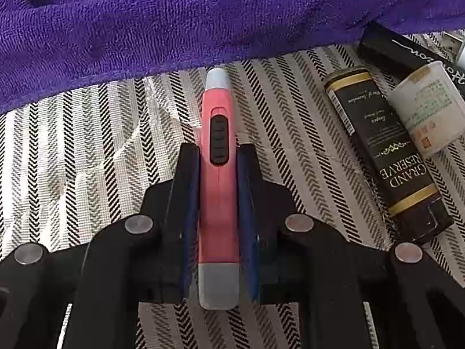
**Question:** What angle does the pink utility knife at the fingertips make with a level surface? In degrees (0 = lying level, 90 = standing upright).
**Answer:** 3°

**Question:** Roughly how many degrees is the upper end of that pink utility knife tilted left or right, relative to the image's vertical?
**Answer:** 1° left

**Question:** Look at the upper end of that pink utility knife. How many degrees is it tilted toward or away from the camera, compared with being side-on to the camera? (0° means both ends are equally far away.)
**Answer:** 17° away

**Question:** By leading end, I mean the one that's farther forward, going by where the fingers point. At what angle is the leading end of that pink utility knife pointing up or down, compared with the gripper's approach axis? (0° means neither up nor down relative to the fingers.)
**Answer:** 40° up

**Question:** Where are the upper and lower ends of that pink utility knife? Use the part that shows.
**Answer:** x=215, y=68 and x=220, y=309

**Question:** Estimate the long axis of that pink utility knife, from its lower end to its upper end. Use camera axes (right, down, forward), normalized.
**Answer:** (-0.04, -0.96, 0.29)

